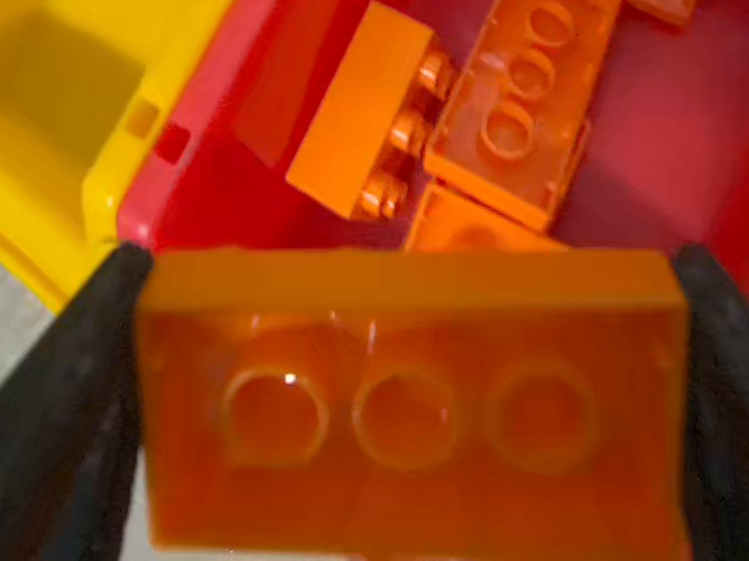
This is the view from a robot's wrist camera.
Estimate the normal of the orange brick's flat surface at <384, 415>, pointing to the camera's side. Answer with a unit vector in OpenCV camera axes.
[-0.04, 0.48, -0.88]

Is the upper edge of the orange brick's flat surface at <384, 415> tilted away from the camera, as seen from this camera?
Nope

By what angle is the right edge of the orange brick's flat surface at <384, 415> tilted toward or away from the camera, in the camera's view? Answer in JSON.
{"direction": "toward", "degrees": 2}

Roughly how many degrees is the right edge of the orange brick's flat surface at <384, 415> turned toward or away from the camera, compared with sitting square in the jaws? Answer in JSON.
{"direction": "toward", "degrees": 1}

